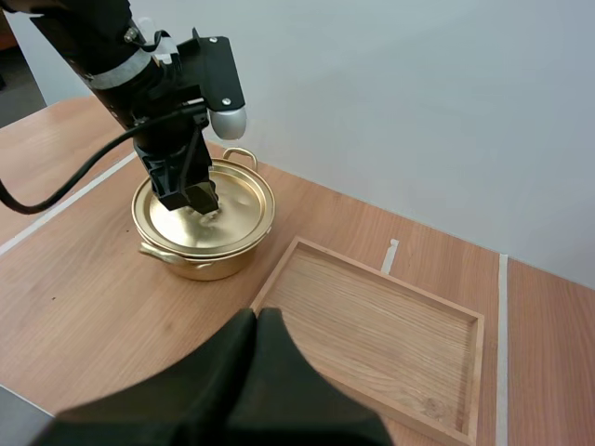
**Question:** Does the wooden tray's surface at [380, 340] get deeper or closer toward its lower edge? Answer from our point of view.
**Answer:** Closer.

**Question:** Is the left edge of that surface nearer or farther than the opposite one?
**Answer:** Nearer.

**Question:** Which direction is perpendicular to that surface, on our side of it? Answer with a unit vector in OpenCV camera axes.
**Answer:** x=0.13, y=-0.68, z=-0.72

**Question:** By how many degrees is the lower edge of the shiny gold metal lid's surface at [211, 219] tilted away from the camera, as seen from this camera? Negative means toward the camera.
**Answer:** -43

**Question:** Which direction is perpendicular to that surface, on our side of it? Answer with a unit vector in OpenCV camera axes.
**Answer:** x=0.14, y=-0.68, z=-0.72

